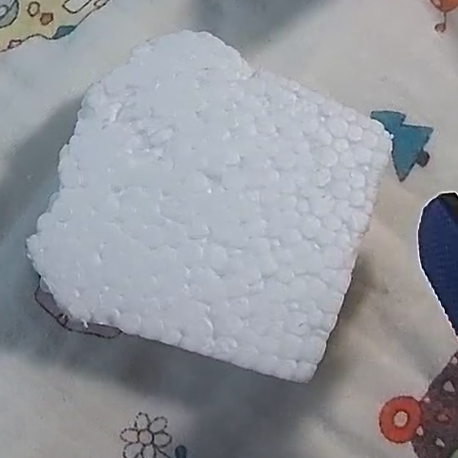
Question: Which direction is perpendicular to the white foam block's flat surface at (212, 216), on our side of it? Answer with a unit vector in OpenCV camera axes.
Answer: (0.08, -0.15, -0.99)

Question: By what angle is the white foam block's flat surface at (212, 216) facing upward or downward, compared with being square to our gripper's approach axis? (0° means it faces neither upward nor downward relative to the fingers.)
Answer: 42° up.

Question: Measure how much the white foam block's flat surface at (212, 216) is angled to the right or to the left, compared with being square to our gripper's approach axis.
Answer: 1° right.

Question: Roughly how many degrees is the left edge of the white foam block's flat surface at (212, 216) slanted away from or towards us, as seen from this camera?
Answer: 3° towards.

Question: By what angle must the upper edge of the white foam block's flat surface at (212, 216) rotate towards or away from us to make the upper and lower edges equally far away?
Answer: Turn it 10° towards us.

